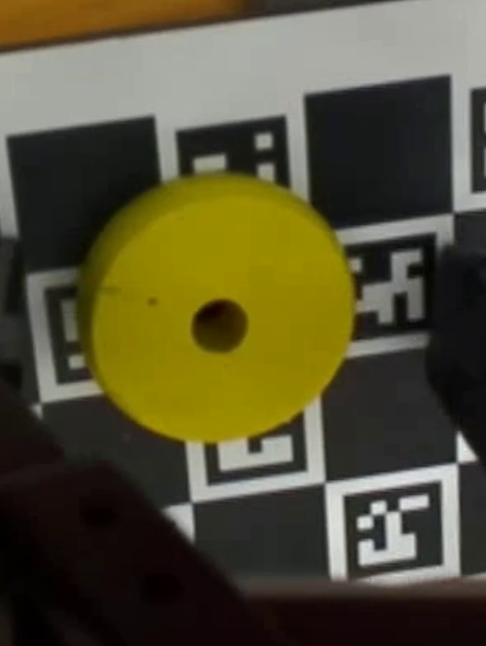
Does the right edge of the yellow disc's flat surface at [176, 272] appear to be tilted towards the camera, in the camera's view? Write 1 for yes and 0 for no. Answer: 0
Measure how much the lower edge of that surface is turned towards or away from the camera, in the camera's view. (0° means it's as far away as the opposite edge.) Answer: Away by 22 degrees
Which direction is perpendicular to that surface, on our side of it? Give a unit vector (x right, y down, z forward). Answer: (0.26, 0.40, -0.88)
